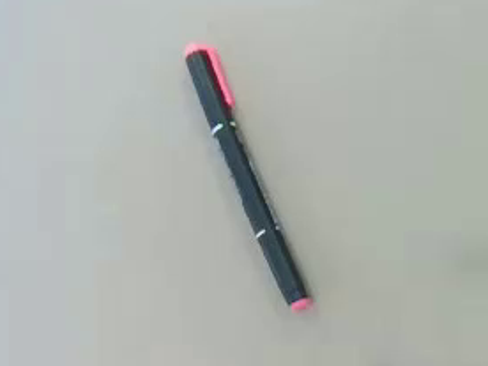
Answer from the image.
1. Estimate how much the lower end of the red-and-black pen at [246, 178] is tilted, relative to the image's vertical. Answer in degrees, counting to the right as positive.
22
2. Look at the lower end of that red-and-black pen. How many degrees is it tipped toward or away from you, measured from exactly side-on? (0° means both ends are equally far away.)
Toward by 24°.
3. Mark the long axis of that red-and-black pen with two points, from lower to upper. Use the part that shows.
[302, 310] and [195, 43]
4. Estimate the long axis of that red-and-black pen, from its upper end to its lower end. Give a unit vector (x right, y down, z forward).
[0.35, 0.85, -0.38]
